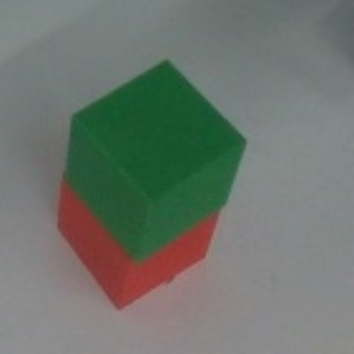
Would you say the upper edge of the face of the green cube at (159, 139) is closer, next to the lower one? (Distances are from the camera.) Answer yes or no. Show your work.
Normal (right, down, forward): [0.18, -0.44, -0.88]
Result: No

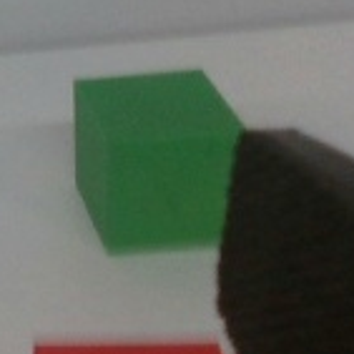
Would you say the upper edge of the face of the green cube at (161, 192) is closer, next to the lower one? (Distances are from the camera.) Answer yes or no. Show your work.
Normal (right, down, forward): [0.23, 0.52, -0.82]
Result: Yes

